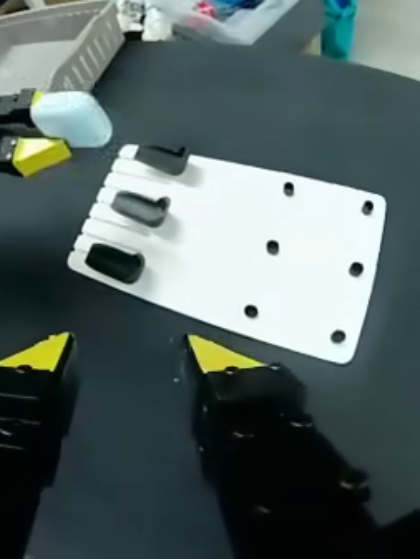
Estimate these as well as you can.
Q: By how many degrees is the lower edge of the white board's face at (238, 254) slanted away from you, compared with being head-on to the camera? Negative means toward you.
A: -18
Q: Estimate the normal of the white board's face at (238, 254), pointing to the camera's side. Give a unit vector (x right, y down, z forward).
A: (-0.18, -0.24, -0.96)
